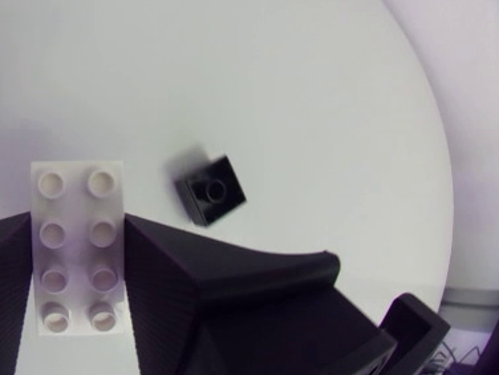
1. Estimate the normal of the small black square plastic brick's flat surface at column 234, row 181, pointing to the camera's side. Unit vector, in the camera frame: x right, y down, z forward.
[0.45, -0.01, -0.89]
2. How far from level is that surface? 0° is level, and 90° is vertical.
7°
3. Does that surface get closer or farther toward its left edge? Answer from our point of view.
closer
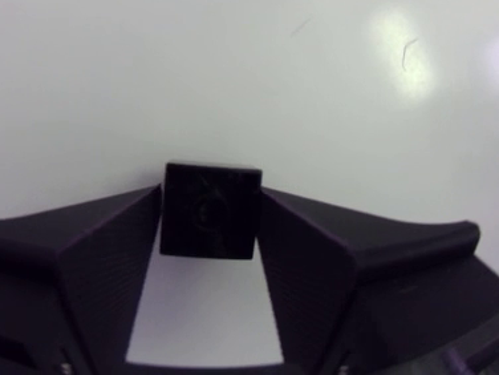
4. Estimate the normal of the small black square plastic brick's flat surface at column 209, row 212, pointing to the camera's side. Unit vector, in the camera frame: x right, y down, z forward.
[0.11, 0.22, -0.97]
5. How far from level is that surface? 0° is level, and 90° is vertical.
6°
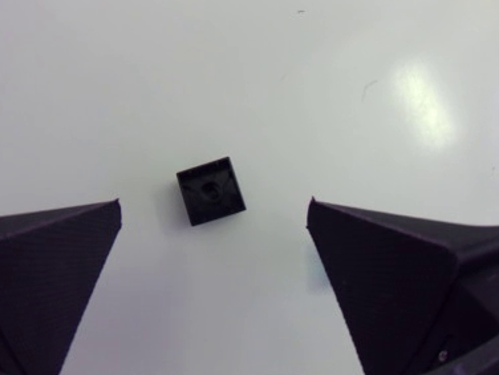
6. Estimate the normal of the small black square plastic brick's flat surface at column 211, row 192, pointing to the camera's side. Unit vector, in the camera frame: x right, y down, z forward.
[0.06, -0.08, -0.99]
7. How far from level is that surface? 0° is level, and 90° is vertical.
2°
